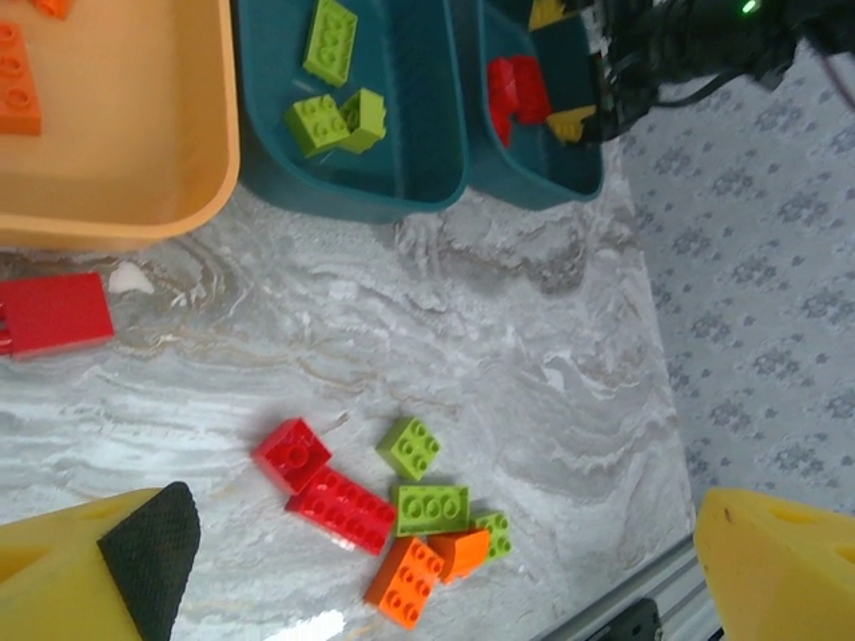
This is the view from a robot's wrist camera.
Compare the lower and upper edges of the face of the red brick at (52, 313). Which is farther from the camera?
upper
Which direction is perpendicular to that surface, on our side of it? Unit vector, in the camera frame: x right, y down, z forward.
x=0.62, y=-0.17, z=-0.76
